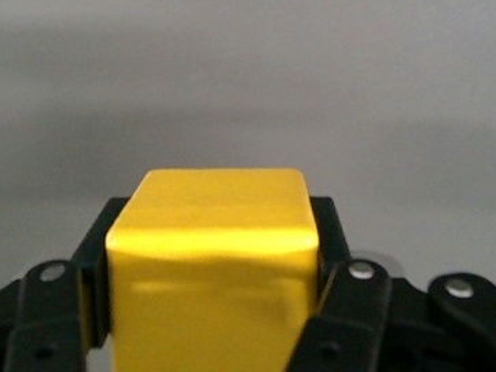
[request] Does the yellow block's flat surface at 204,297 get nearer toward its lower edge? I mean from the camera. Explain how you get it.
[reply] Normal (right, down, forward): [0.02, 0.37, -0.93]
Result: No
